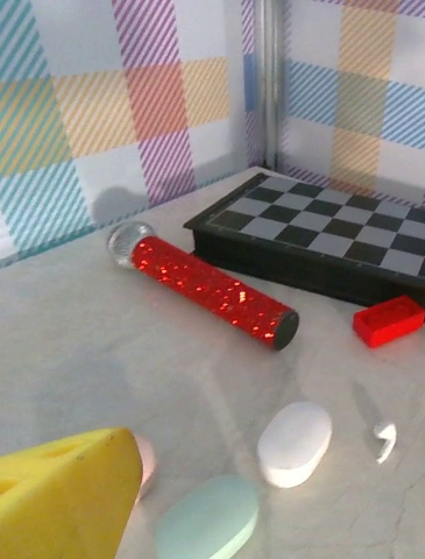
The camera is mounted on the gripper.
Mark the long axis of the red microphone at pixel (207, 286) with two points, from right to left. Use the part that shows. (294, 336) and (111, 231)
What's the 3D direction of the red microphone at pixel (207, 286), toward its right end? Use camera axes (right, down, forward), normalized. x=0.68, y=0.40, z=-0.62
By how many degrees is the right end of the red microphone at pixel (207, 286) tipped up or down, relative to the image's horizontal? Down by 30°
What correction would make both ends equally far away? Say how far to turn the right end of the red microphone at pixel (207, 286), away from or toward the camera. Turn it away from the camera by 40°
